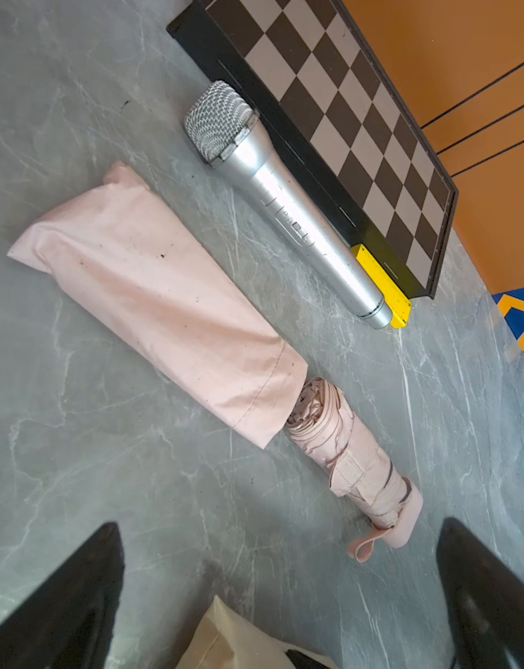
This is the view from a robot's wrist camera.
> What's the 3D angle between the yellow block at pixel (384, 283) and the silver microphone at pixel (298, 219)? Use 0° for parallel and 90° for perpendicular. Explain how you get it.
Ends: lower (412, 321); upper (356, 245)
Axis, upper to lower (right, down, forward): x=0.67, y=0.65, z=0.37
Other ends: upper (199, 98); lower (386, 326)
Other axis, lower to upper: x=-0.67, y=-0.56, z=-0.49
Result: 8 degrees
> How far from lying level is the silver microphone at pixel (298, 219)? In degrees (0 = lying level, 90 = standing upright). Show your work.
Ends: lower (386, 326); upper (199, 98)
Axis, upper to lower (right, down, forward): x=0.67, y=0.56, z=0.49
Up: x=0.57, y=-0.14, z=-0.81
Result: 5 degrees
